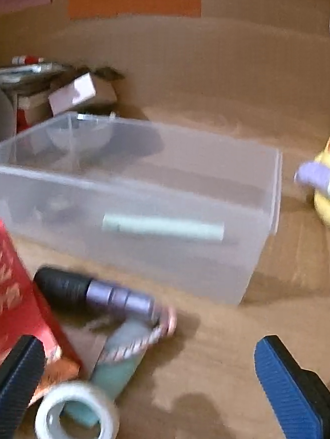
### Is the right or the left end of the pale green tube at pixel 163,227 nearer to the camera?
The right end.

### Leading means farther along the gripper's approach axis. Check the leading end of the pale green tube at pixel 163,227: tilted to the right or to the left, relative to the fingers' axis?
To the left.

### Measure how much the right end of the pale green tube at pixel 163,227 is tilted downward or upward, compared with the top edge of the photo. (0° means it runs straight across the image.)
6 degrees downward.

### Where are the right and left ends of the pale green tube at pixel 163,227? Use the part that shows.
224,234 and 101,222

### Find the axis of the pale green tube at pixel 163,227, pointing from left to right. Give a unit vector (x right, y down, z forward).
(0.92, 0.08, -0.37)

